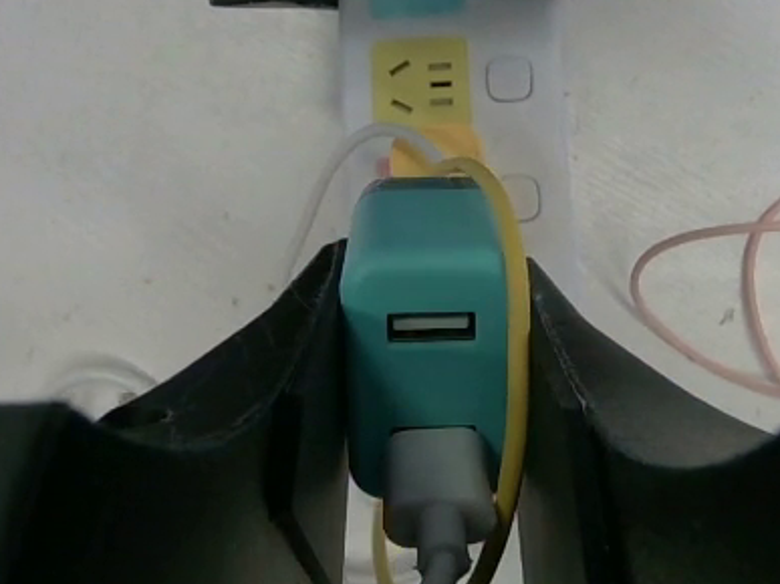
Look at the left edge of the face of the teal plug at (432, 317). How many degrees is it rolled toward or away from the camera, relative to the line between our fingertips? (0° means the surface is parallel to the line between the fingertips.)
3 deg toward
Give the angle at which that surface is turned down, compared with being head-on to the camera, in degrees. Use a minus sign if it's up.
14
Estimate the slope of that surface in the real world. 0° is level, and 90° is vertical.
13 deg
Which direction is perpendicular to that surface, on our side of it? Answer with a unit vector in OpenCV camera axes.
[-0.01, 0.22, -0.98]
